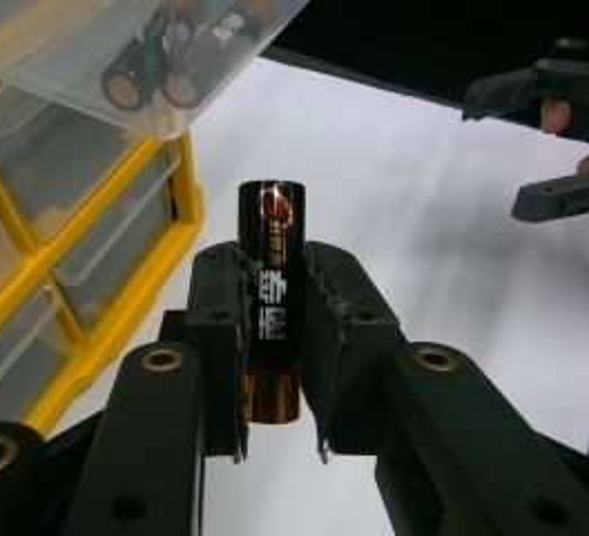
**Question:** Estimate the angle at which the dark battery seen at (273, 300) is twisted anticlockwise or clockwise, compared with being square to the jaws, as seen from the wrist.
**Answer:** 0°

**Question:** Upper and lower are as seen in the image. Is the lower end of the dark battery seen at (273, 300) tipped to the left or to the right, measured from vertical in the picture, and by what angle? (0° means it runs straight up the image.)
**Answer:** 0°

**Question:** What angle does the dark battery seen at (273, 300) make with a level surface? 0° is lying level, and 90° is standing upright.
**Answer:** 40°

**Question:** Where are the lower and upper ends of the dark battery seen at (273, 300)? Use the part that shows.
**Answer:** (273, 423) and (274, 181)

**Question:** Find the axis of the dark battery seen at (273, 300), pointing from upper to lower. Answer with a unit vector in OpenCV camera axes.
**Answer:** (0.00, 1.00, 0.07)

